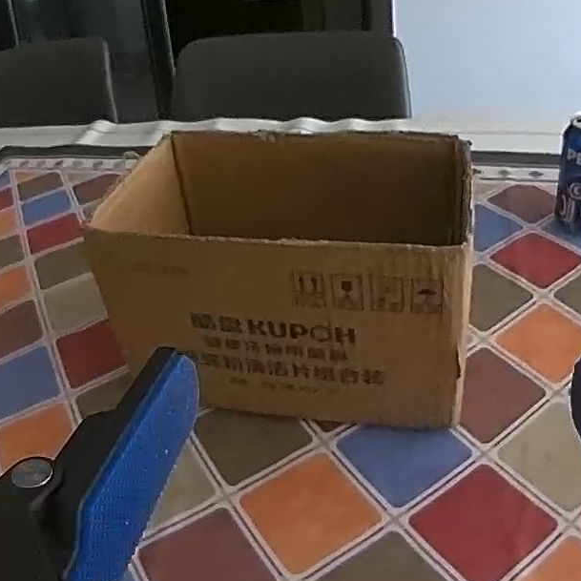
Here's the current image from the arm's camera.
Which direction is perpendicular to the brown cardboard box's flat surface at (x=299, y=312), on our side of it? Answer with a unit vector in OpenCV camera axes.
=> [-0.25, 0.63, -0.74]
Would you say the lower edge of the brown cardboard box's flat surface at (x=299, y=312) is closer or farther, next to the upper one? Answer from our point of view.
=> farther
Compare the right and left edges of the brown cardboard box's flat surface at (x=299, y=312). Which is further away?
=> the left edge
